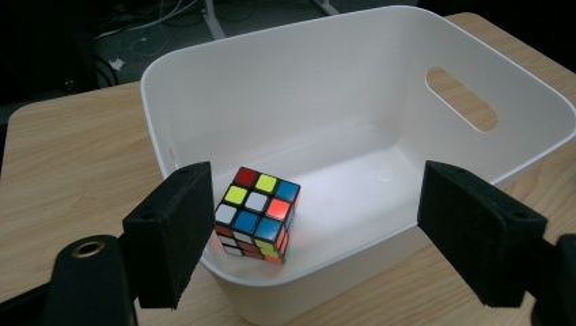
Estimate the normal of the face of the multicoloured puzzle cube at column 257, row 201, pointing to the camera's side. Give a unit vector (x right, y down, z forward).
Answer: x=0.01, y=-0.57, z=-0.82
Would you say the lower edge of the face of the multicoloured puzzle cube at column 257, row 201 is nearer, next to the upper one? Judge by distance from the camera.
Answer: yes
